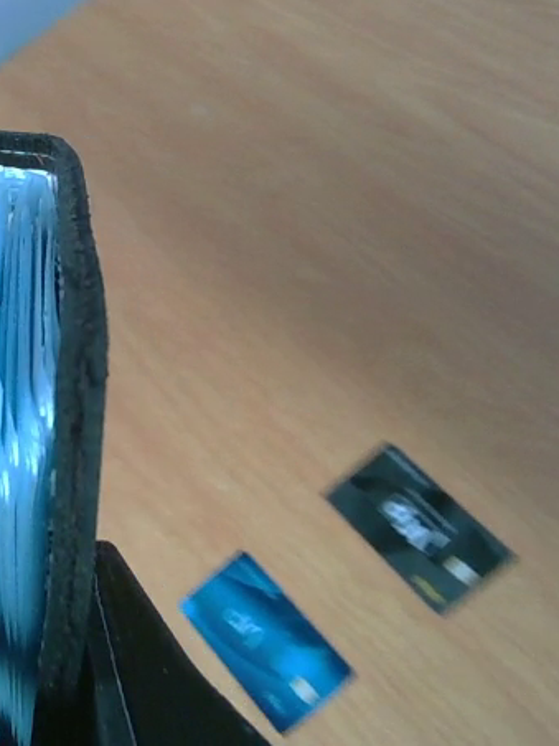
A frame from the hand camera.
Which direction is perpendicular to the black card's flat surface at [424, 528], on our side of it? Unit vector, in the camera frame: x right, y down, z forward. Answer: x=0.01, y=-0.37, z=-0.93
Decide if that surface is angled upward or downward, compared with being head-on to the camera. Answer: Up.
